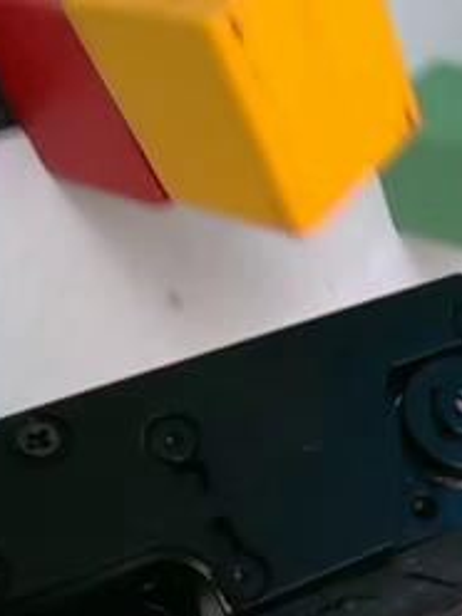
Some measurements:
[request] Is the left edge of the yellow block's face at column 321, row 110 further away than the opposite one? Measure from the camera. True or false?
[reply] false
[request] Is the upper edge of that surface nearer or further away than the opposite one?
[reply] nearer
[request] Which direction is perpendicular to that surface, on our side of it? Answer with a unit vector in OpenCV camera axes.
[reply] x=0.65, y=0.25, z=-0.72
